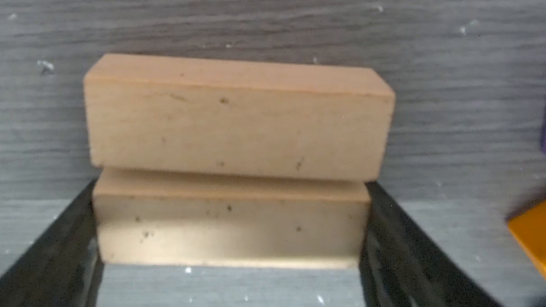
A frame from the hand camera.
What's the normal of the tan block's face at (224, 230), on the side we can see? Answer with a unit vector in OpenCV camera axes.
x=0.11, y=0.62, z=-0.78
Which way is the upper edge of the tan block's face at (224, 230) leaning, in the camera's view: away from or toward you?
Toward
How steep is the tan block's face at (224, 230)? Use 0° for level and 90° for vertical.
1°
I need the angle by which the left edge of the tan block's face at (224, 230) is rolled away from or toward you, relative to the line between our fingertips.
2° away
